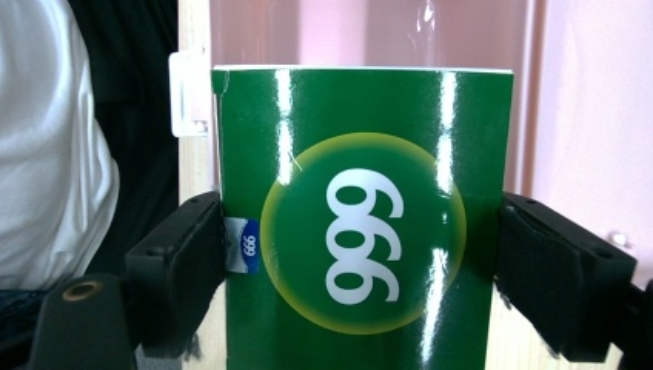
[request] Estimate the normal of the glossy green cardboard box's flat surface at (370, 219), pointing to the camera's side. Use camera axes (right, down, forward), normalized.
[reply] (-0.02, 0.16, -0.99)
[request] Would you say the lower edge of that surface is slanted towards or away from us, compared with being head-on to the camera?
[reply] away
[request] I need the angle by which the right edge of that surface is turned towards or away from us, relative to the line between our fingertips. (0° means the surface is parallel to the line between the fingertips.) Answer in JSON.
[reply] {"direction": "towards", "degrees": 2}
